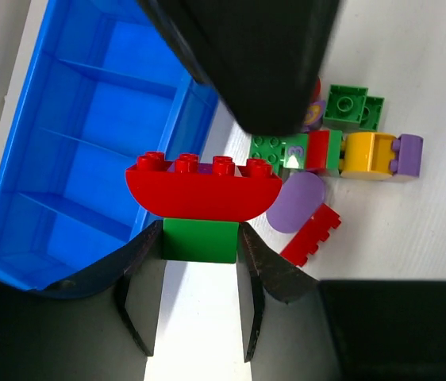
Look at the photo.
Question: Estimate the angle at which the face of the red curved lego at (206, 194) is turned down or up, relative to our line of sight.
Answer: down by 16 degrees

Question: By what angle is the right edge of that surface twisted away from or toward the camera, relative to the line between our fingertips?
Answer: away by 1 degree

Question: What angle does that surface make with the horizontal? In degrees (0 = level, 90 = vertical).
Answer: 27 degrees

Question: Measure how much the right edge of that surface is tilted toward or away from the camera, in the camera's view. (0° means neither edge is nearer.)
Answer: 0 degrees

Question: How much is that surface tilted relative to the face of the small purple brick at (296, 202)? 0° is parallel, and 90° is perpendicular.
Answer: 27 degrees

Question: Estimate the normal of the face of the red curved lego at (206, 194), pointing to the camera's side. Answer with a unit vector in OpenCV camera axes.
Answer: (0.05, 0.25, -0.97)

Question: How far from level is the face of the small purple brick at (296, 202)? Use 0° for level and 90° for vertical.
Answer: 1 degree

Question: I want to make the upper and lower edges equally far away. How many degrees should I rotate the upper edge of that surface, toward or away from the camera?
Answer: 0 degrees

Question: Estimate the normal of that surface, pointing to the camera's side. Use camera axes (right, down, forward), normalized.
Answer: (-0.31, -0.05, -0.95)

